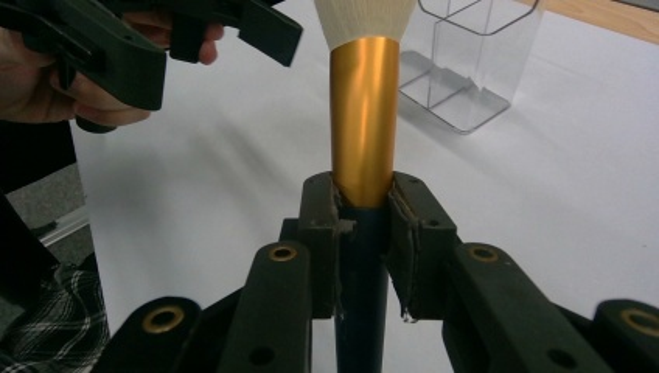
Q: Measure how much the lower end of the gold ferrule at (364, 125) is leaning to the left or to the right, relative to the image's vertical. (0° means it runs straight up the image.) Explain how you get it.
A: Ends: lower (362, 207); upper (366, 38)
Result: 1° left
